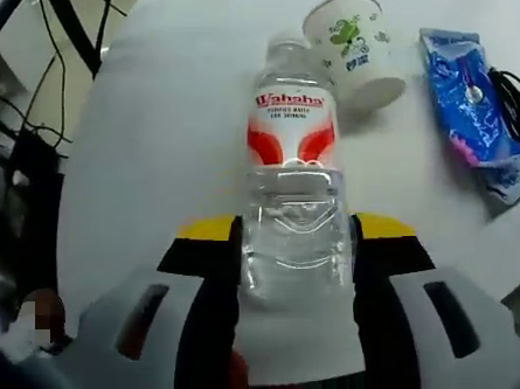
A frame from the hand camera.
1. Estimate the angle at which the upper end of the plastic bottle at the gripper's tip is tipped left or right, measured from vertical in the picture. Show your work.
Ends: upper (294, 38); lower (294, 303)
Result: 0°
